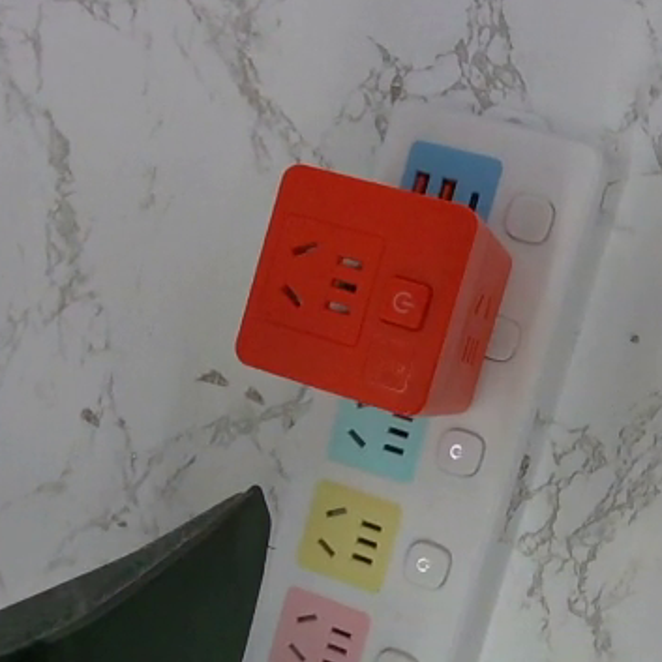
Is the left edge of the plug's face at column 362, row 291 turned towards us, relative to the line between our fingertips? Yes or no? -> no
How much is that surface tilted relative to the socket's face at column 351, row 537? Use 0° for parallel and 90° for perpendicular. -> 2 deg
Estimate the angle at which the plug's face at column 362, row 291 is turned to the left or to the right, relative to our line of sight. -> left by 20 deg
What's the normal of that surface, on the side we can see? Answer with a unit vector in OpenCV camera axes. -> x=-0.39, y=-0.10, z=-0.92
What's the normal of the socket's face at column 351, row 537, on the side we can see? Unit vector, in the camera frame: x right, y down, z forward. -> x=-0.38, y=-0.07, z=-0.92
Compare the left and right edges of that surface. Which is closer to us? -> right
